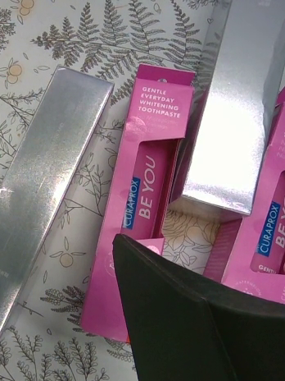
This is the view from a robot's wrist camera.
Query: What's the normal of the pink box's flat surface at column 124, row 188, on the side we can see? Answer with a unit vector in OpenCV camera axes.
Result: x=0.18, y=-0.20, z=-0.96
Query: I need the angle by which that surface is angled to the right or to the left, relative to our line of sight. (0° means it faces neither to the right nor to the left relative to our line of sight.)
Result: 8° to the right
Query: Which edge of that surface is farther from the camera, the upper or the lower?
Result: the upper edge
